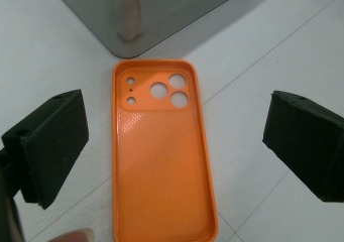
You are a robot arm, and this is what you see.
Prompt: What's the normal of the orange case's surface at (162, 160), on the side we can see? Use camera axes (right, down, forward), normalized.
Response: (0.16, -0.36, -0.92)

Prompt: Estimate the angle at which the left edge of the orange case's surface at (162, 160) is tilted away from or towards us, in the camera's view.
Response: towards by 7 deg

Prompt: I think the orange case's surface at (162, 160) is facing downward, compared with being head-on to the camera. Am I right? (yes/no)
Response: no

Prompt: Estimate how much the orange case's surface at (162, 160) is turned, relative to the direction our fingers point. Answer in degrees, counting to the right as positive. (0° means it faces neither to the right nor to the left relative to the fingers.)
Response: 8

